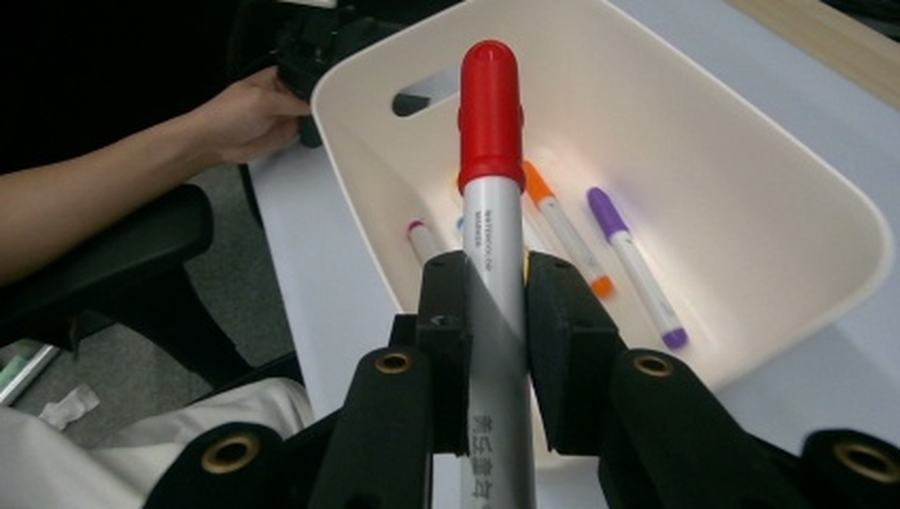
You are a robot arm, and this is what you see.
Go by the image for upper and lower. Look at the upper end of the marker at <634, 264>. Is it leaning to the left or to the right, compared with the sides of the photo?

To the left.

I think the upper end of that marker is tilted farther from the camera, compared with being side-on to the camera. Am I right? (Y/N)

Y

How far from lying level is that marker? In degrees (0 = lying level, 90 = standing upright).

2°.

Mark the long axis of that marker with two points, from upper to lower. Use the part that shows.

<591, 188> and <680, 345>

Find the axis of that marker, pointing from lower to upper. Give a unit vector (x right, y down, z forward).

x=-0.29, y=-0.82, z=0.49

